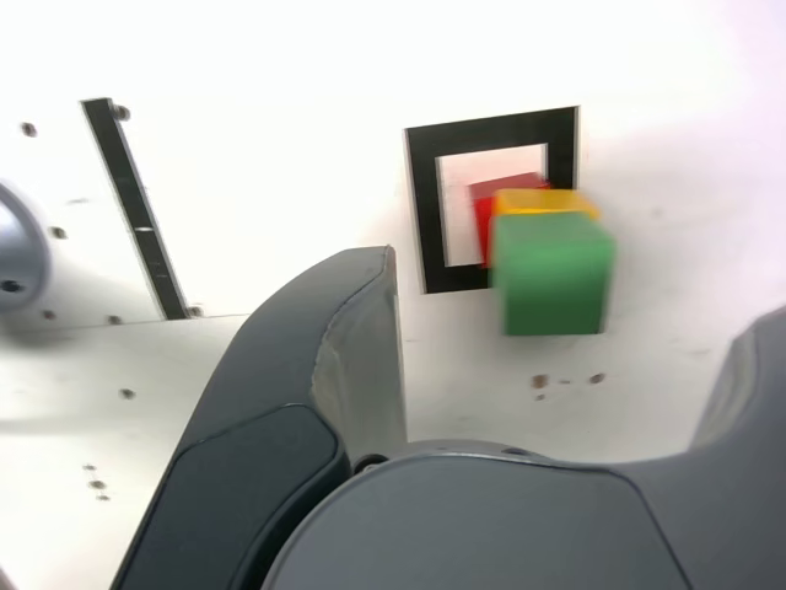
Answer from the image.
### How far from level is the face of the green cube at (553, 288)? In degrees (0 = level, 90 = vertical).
1 degree

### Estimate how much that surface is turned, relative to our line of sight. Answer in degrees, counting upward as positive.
-25

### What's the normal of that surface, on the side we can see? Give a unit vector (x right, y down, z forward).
[-0.07, 0.42, -0.91]

